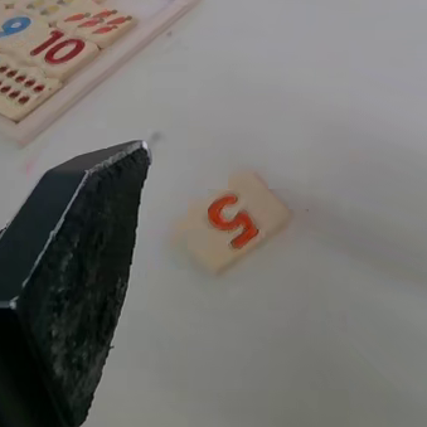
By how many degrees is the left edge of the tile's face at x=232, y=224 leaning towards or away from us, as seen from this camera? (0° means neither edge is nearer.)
Away from us by 8°
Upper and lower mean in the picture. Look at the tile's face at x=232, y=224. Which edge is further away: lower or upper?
The upper edge
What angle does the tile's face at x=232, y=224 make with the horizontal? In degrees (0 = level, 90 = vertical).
2°
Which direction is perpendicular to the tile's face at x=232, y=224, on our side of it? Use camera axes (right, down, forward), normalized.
(-0.14, -0.57, -0.81)
